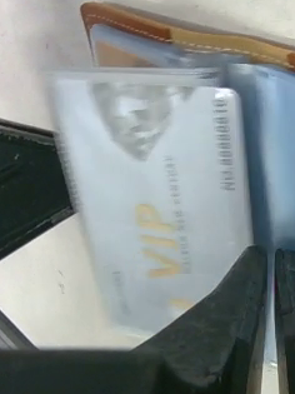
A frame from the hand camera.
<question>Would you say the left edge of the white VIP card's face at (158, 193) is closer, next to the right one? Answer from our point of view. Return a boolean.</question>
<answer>False</answer>
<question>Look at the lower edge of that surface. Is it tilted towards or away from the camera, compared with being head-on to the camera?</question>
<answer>Away.</answer>
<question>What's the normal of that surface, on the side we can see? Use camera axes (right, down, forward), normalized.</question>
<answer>[-0.44, 0.46, -0.77]</answer>
